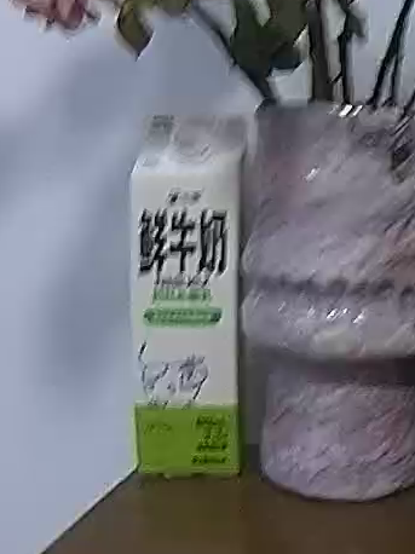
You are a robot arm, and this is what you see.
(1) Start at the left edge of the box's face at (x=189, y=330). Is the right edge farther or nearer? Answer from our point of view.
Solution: Nearer.
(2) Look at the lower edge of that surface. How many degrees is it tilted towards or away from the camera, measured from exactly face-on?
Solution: Away by 12°.
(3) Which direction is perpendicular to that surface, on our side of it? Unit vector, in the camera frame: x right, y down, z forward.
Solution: x=-0.16, y=0.14, z=-0.98
